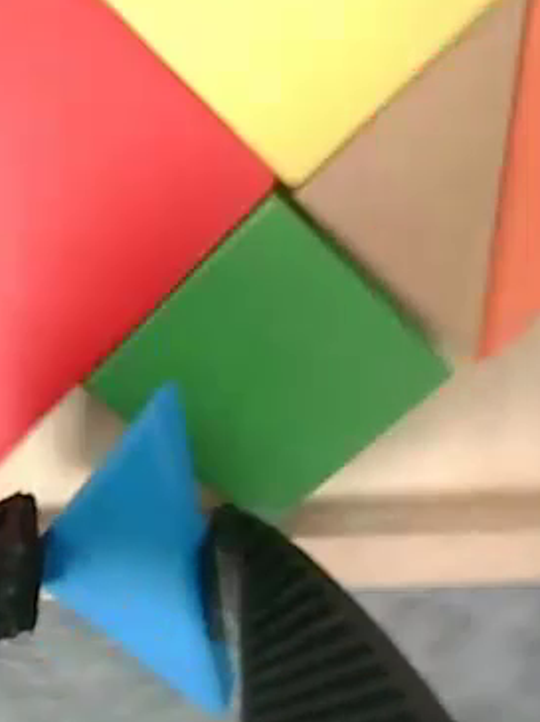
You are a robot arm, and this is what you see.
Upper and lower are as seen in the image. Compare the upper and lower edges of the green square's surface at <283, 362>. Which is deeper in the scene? lower
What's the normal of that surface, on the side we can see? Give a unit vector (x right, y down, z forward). x=0.11, y=0.43, z=-0.90
